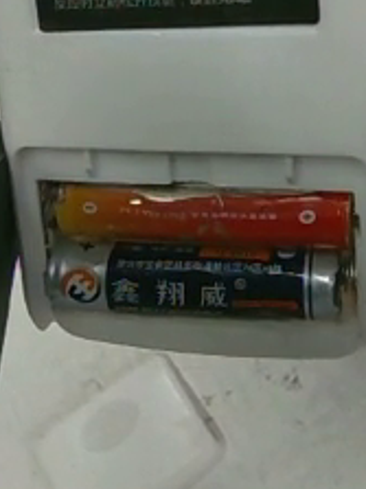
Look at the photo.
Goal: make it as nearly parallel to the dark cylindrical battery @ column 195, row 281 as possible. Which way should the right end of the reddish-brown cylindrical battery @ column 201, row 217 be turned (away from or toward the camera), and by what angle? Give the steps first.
Ends: right column 353, row 223; left column 47, row 210
Axis, left to right (right, down, forward): [0.96, 0.05, -0.26]
Other ends: right column 342, row 288; left column 47, row 273
Other axis, left to right: [0.97, 0.04, -0.25]
Result: 0 degrees
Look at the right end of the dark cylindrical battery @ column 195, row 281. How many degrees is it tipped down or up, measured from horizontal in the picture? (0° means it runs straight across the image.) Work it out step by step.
Ends: right column 342, row 288; left column 47, row 273
Result: 3 degrees down
